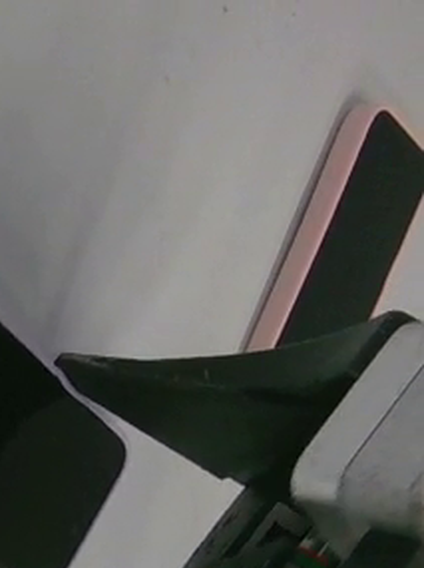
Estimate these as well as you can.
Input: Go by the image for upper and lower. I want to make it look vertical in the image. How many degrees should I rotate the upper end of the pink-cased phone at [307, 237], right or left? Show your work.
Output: Ends: upper [365, 104]; lower [258, 353]
Result: Turn it left by 23 deg
